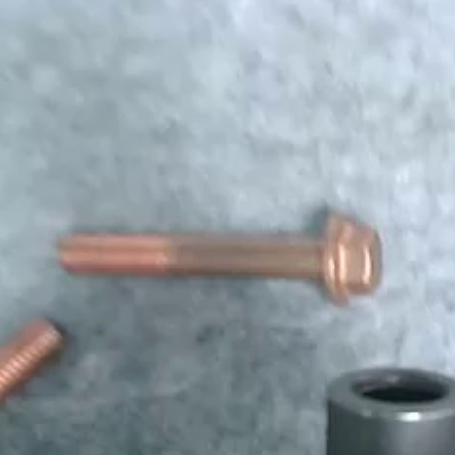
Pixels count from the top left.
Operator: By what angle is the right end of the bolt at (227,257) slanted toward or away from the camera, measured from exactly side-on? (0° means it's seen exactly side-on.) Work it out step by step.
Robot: Ends: right (380,260); left (61,253)
Axis, left to right (right, down, forward): [0.92, 0.00, -0.40]
Result: 24° toward the camera
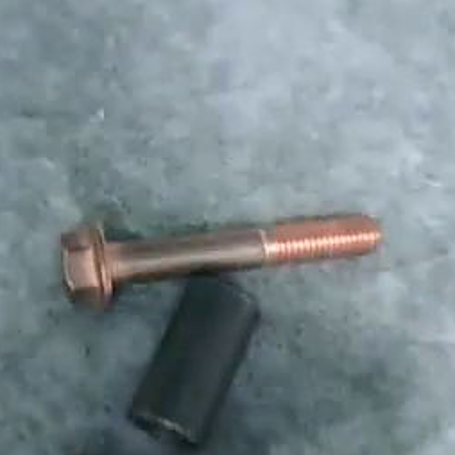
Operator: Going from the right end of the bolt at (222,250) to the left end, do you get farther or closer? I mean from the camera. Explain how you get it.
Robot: Ends: left (62,270); right (381,231)
Axis, right to left (right, down, forward): [-0.96, 0.11, -0.26]
Result: closer
